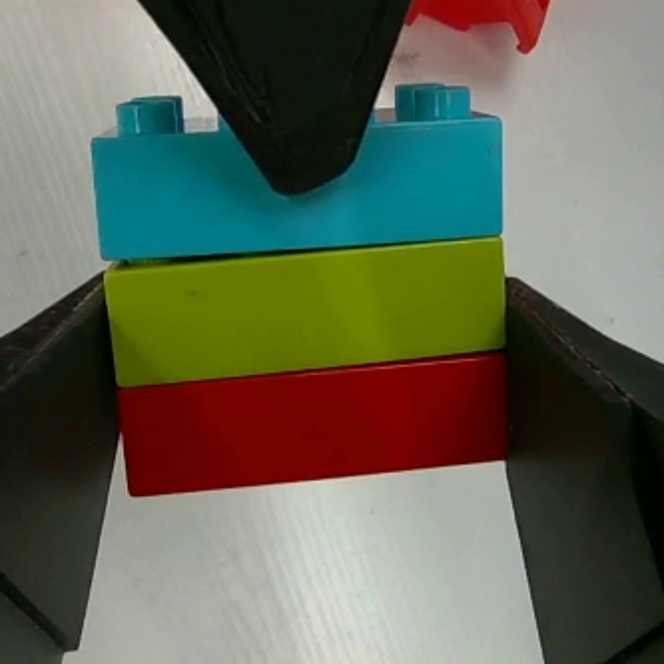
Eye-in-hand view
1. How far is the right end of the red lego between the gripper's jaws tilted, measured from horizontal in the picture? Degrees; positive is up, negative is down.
6
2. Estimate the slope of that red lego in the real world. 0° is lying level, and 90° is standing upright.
7 deg.
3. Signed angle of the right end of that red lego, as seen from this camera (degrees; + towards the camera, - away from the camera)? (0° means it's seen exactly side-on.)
-3
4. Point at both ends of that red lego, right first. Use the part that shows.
(512, 407) and (120, 447)
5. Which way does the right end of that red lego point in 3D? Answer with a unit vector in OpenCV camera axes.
(0.99, -0.09, 0.08)
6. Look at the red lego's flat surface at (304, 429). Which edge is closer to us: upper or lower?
Upper.
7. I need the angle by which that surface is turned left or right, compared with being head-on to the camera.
5 deg right.
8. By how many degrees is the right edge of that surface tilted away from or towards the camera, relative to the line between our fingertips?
5 deg away.
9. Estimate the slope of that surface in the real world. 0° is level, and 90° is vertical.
24 deg.
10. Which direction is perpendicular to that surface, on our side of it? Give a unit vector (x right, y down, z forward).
(0.10, 0.36, -0.93)
